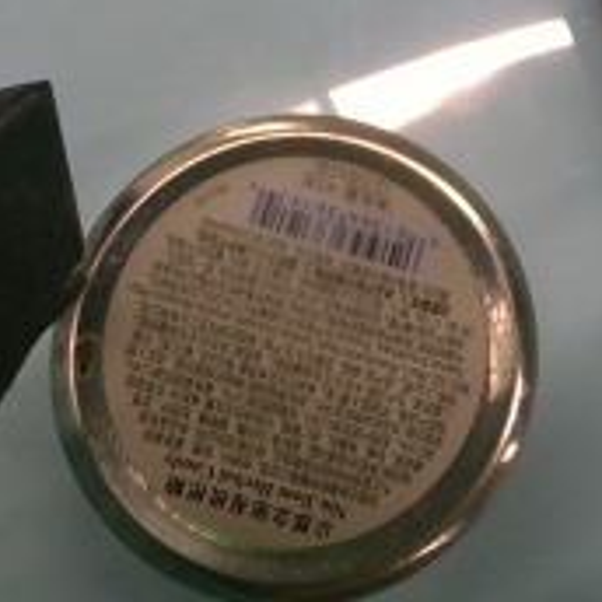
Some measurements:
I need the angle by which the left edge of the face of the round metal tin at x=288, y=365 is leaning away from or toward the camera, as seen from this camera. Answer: 2° away
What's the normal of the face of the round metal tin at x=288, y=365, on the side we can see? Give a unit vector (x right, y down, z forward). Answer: x=-0.02, y=-0.07, z=-1.00
